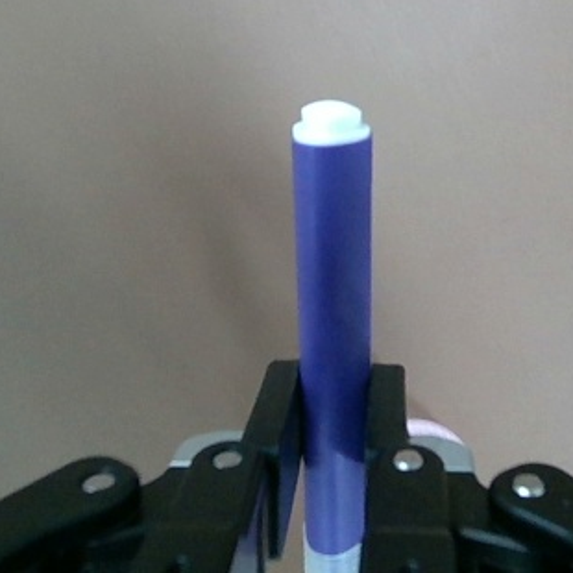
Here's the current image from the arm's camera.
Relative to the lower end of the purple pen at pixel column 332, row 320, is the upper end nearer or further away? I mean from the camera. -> nearer
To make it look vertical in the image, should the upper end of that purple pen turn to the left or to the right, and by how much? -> turn it right by 1°
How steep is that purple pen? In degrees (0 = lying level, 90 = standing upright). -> 2°
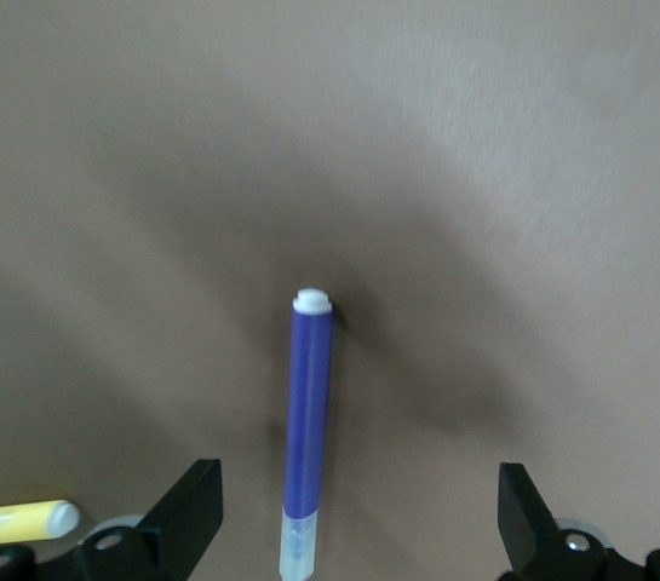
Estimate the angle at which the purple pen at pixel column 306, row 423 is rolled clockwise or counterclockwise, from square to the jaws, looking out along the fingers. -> CW by 7°
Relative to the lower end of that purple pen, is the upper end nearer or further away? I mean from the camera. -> nearer
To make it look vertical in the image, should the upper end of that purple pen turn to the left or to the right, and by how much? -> turn it left by 4°
